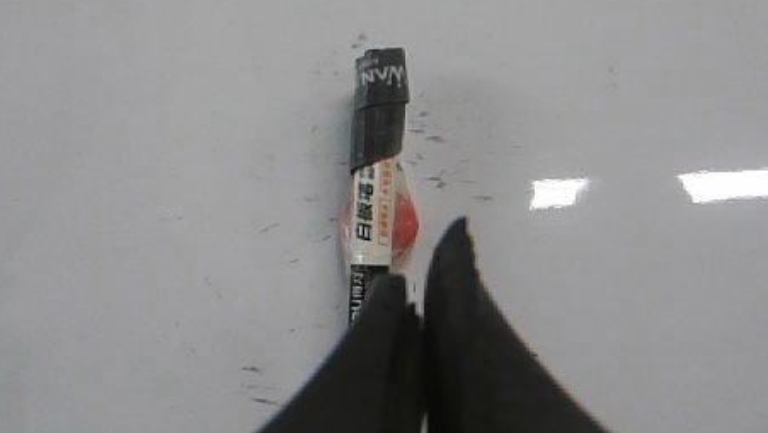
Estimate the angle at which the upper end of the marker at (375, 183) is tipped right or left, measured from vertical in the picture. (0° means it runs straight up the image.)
5 degrees right
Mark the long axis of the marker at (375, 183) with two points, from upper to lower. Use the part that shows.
(387, 47) and (363, 322)
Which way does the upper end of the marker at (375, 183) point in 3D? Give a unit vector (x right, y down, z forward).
x=0.08, y=-1.00, z=-0.02
